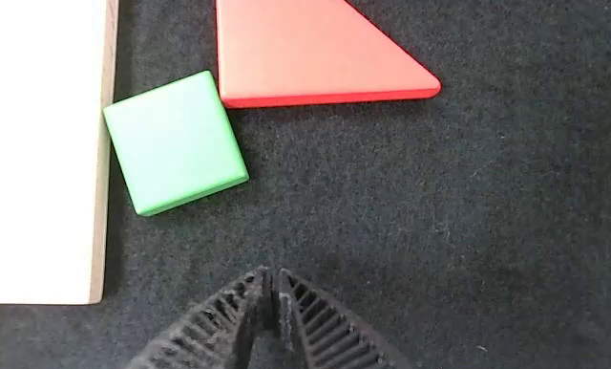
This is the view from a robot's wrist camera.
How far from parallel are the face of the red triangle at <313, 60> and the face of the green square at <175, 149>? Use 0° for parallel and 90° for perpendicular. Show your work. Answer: Normal (right, down, forward): [0.00, -0.24, -0.97]
Other normal: [-0.02, -0.21, -0.98]
Result: 2 degrees.
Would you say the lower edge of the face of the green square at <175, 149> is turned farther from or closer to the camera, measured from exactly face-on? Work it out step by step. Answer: Normal (right, down, forward): [-0.02, -0.21, -0.98]
Result: Closer to the camera.
